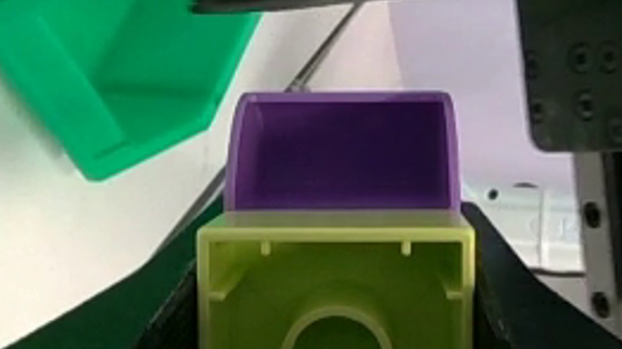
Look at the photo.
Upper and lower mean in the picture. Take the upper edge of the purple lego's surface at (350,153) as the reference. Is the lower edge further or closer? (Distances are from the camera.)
Closer.
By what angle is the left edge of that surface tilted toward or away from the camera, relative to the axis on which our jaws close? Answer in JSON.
{"direction": "away", "degrees": 2}
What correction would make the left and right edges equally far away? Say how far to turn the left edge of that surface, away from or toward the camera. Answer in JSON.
{"turn": "toward", "degrees": 4}
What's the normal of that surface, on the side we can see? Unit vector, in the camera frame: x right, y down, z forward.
[-0.11, -0.29, -0.95]
